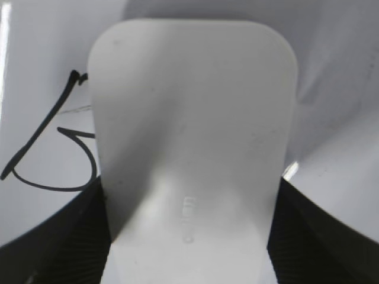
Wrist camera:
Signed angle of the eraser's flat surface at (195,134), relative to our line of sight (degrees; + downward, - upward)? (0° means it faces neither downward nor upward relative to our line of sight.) 21
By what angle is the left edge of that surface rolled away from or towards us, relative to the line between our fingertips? Away by 3 degrees.
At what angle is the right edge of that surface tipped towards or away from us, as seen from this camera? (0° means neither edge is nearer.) 0 degrees.
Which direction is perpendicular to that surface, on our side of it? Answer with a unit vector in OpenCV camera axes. x=-0.02, y=0.38, z=-0.93
